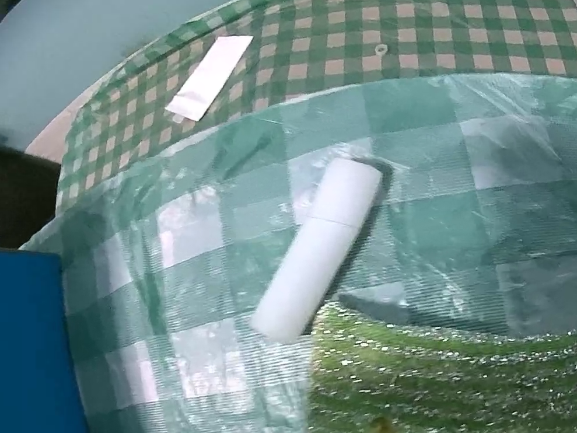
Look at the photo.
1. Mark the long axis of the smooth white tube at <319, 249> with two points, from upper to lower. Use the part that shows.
<368, 159> and <276, 343>
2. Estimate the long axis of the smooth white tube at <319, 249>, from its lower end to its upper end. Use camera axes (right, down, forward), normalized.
[0.44, -0.89, 0.09]
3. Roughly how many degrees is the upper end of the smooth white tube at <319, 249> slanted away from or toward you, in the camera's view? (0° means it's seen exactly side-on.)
away by 3 degrees
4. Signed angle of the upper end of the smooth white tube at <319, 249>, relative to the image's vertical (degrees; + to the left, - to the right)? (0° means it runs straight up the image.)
-27
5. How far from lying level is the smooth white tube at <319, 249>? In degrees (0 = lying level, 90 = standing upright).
0 degrees
